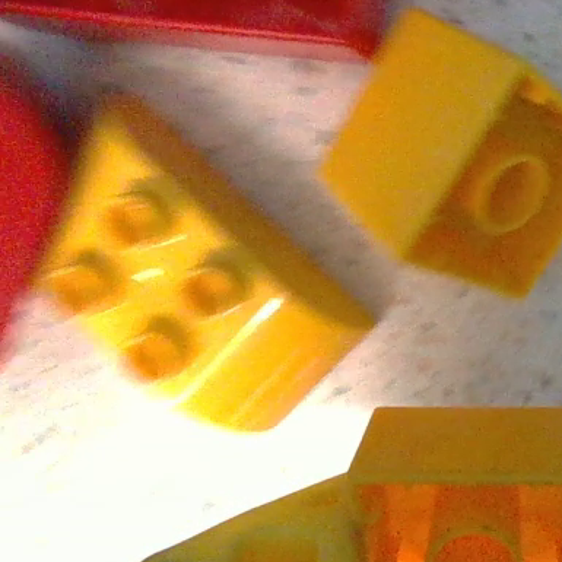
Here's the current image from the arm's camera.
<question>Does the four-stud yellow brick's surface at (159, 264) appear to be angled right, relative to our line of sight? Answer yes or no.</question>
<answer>no</answer>
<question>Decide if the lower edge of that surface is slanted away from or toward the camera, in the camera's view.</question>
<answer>away</answer>
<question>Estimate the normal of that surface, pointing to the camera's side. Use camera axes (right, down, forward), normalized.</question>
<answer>x=-0.36, y=0.19, z=-0.91</answer>
